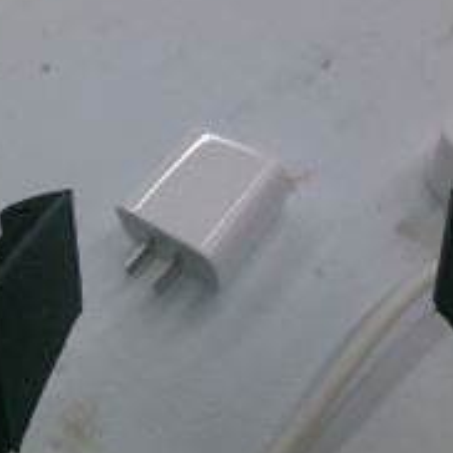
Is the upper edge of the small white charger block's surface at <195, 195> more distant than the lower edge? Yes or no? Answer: Yes
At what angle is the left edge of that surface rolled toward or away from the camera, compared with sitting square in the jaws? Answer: 8° away
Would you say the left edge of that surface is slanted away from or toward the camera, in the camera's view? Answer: Away
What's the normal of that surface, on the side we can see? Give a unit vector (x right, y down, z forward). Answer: x=-0.11, y=-0.54, z=-0.83
